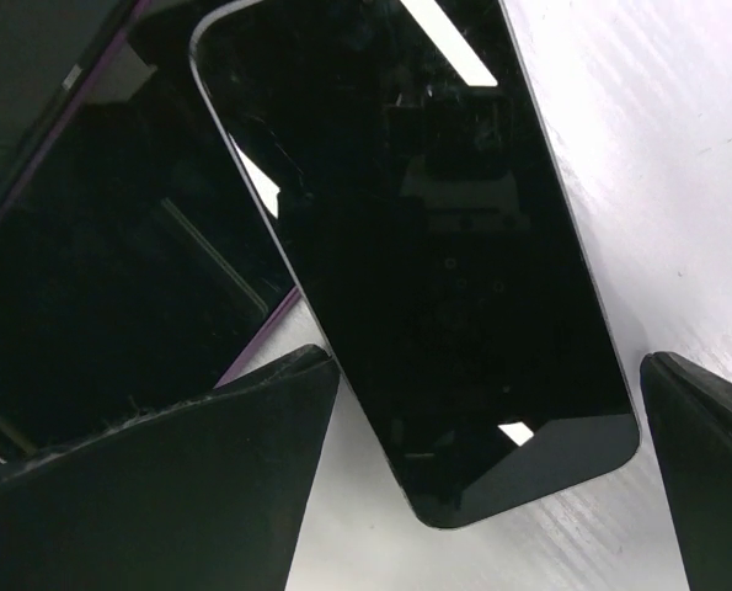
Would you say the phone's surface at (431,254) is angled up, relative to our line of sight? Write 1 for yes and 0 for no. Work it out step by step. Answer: Normal (right, down, forward): [-0.12, 0.24, -0.96]
Result: 0
